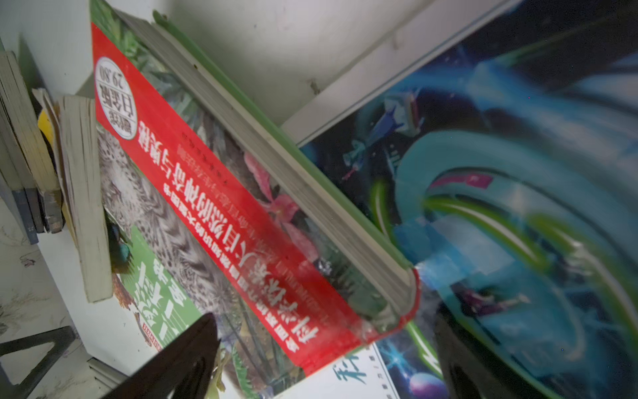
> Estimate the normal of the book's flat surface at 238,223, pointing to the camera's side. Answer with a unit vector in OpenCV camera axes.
[-0.45, 0.29, -0.84]
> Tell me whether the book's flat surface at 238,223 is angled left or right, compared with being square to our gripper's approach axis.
Left.
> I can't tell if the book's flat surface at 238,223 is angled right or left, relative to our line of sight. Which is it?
Left.
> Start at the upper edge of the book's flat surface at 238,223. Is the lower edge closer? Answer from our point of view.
No.
